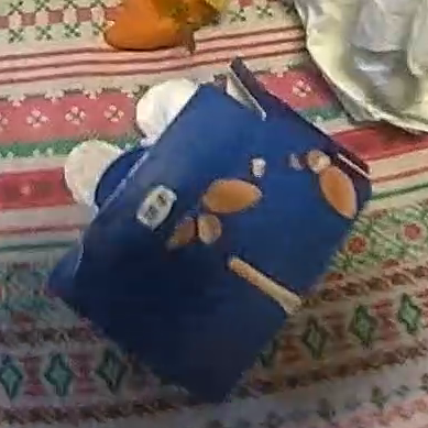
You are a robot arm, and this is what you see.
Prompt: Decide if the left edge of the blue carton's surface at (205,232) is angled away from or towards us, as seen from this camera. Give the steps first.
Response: Normal (right, down, forward): x=0.20, y=0.01, z=-0.98
Result: towards us

